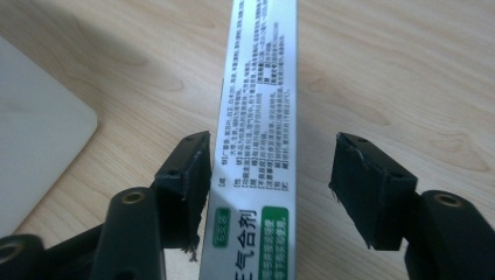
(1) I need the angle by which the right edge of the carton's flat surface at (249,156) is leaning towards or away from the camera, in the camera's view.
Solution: 3 degrees towards the camera
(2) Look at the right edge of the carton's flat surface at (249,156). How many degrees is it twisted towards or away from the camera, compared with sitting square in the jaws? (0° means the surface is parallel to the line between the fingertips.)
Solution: 3 degrees towards the camera
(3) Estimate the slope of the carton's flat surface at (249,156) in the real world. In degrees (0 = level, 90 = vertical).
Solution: 0 degrees
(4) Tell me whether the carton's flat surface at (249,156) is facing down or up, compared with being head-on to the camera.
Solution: up
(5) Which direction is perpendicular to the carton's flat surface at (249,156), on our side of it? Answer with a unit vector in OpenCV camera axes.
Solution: (-0.05, -0.35, -0.94)
